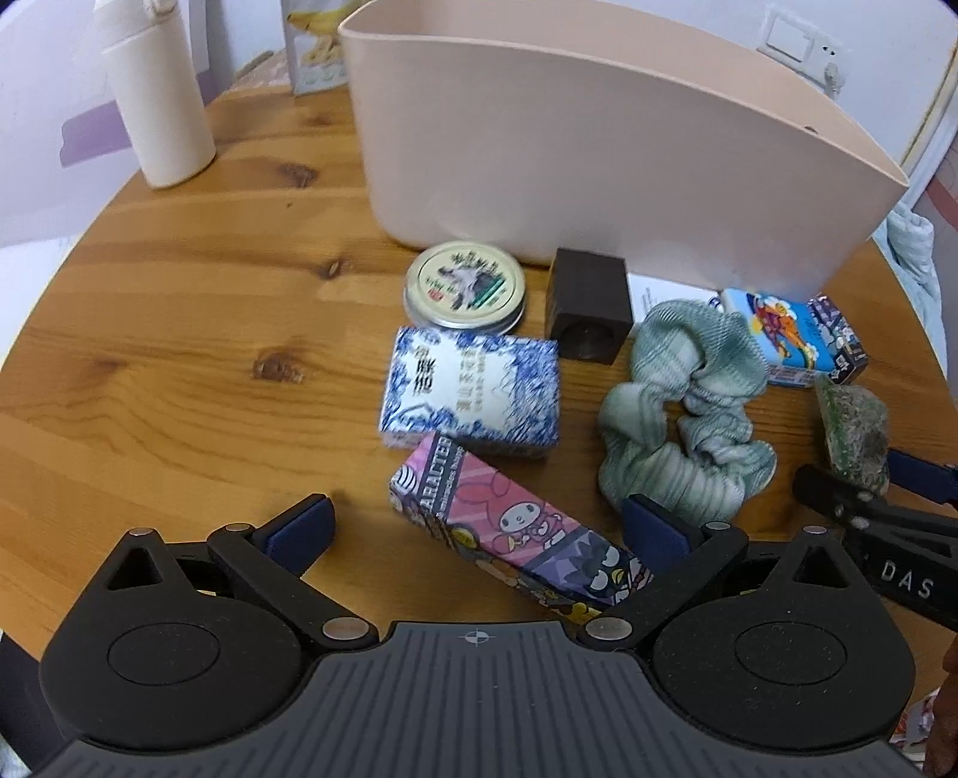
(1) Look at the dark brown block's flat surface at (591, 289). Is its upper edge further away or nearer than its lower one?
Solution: Further away
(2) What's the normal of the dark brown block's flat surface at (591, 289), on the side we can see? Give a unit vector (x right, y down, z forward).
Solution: (0.07, -0.51, -0.86)
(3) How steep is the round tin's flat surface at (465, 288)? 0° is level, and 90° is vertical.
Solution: 2°
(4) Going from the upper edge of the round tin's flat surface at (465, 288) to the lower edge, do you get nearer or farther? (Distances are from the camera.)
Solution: Nearer
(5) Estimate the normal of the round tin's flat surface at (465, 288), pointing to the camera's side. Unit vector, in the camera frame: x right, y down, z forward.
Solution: (0.06, -0.48, -0.87)
